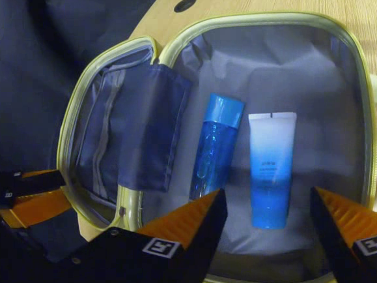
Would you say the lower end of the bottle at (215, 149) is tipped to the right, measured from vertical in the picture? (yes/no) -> No
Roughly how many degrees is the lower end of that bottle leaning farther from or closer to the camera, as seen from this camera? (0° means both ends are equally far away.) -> 0°
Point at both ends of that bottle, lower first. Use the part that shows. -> (203, 201) and (229, 97)
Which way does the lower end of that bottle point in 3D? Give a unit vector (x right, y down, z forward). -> x=-0.24, y=0.97, z=-0.02
